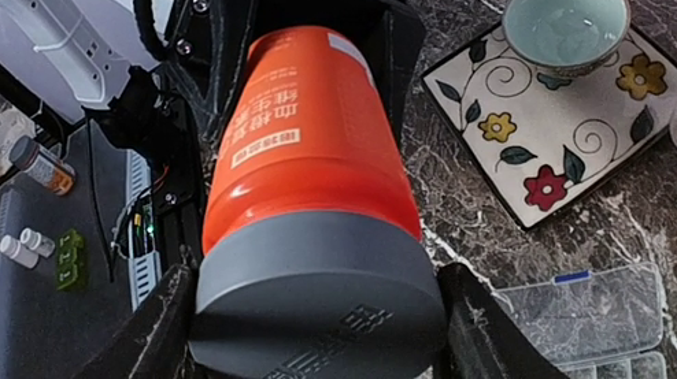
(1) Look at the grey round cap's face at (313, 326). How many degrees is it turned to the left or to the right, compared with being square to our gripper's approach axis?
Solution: to the right by 3°
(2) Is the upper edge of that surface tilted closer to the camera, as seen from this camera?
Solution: yes
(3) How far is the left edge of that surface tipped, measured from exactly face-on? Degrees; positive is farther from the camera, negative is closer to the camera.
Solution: -3
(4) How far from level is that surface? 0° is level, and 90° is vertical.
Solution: 66°
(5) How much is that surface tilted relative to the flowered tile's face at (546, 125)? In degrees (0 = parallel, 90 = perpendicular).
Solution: 68°
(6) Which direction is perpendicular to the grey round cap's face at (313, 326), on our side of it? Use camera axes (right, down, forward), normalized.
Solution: [0.08, 0.55, -0.83]
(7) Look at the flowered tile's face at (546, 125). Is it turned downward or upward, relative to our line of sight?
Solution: upward
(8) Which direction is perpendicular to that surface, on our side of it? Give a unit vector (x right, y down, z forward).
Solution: [-0.41, -0.45, -0.80]
